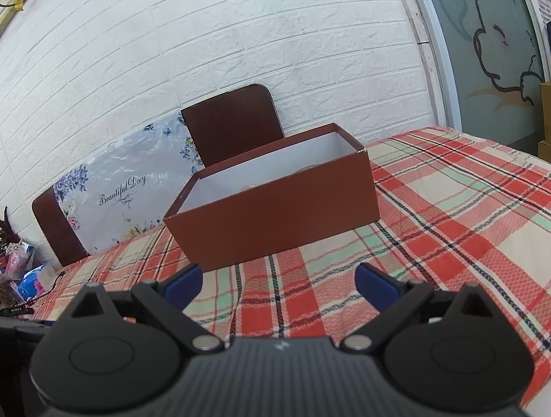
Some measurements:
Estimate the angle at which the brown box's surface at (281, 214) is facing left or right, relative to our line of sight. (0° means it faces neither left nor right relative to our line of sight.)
3° right
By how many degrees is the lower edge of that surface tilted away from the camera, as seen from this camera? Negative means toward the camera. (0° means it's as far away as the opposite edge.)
32
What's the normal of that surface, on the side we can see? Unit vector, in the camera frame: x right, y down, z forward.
(0.03, 0.52, -0.86)
